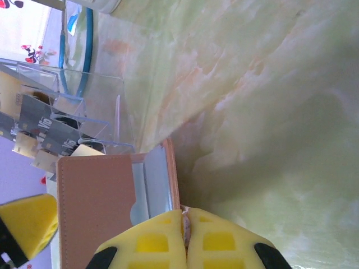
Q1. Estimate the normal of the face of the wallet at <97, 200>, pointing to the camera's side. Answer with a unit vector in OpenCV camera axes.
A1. [0.31, -0.28, -0.91]

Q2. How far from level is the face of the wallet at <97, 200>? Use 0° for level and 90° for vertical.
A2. 70 deg.

